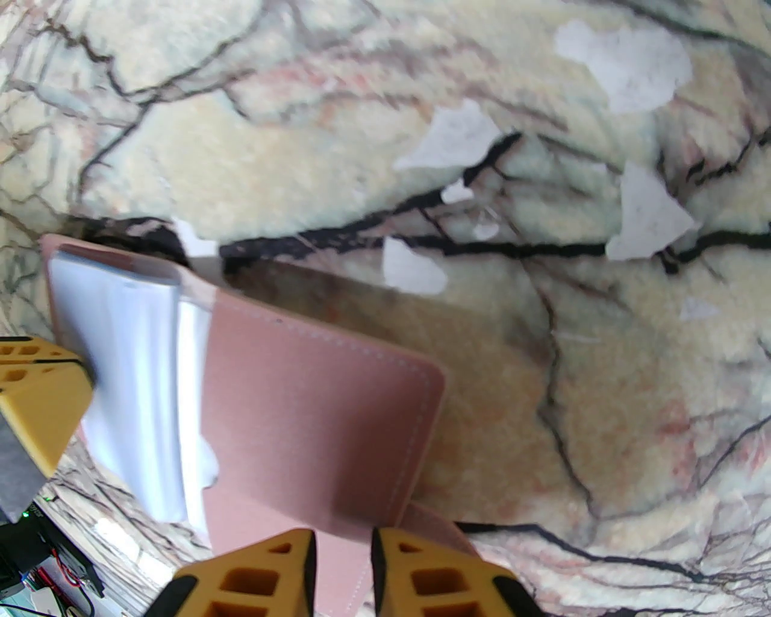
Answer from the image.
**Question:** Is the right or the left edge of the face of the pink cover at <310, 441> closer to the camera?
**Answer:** right

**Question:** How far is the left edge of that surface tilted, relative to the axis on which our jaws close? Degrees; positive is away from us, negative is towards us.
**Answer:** 24

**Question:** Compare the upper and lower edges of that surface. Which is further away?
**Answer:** lower

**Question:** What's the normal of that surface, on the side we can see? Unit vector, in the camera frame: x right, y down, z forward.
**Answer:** x=-0.32, y=0.19, z=-0.93

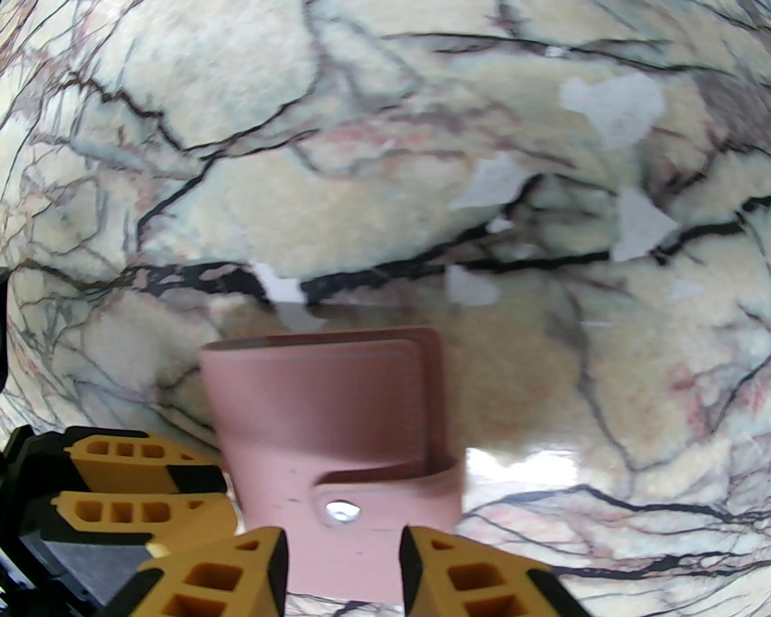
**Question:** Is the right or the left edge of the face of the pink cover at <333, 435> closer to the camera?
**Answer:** right

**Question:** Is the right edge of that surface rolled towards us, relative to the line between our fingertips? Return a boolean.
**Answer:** true

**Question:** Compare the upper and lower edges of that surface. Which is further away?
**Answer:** lower

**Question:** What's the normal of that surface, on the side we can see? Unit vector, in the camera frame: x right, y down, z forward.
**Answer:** x=-0.17, y=0.14, z=-0.98

